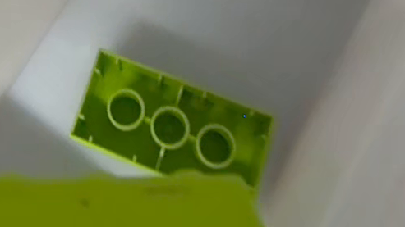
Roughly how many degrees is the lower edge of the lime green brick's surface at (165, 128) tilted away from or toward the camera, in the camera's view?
Toward by 4 degrees
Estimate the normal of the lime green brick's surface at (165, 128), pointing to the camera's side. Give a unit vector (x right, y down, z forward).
x=0.11, y=-0.10, z=-0.99
